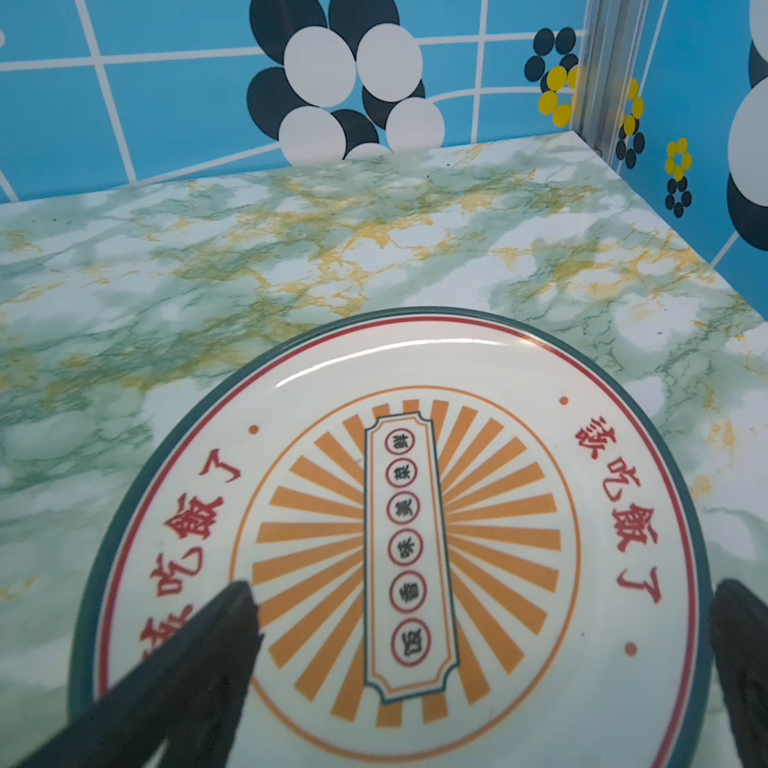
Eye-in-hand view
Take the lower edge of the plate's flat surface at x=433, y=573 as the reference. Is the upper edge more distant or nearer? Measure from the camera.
more distant
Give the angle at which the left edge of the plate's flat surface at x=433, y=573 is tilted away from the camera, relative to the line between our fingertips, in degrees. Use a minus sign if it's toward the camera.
-2
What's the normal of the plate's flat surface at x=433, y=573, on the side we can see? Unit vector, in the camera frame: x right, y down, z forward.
[-0.11, -0.64, -0.76]
